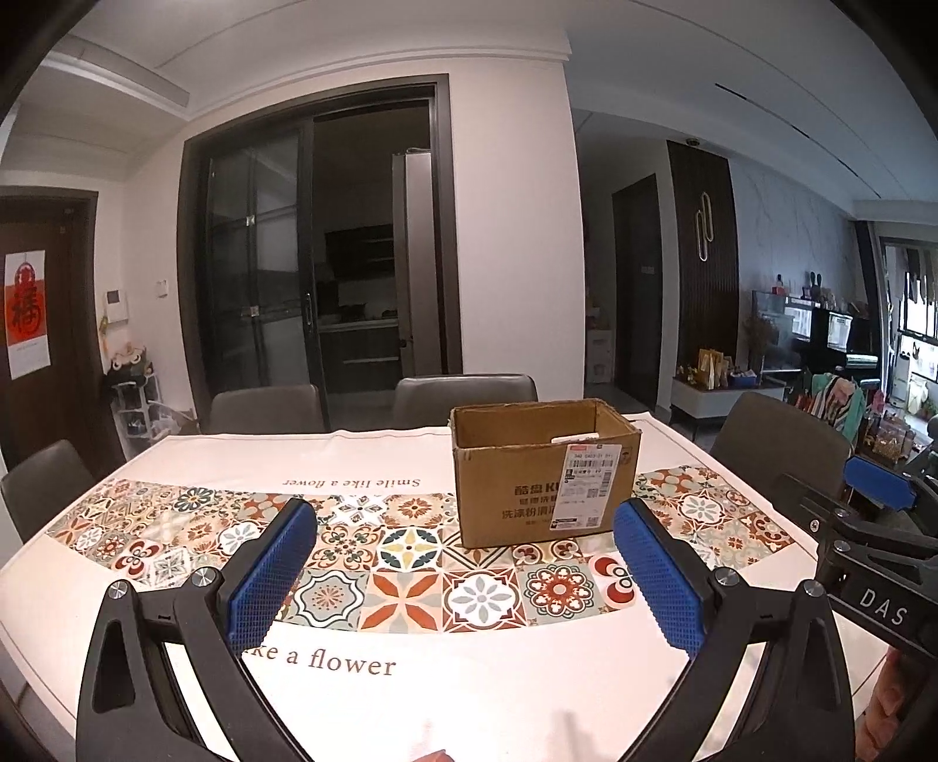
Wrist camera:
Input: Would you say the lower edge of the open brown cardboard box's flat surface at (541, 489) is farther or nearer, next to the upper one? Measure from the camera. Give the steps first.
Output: Normal (right, down, forward): [0.06, 0.27, -0.96]
Result: farther
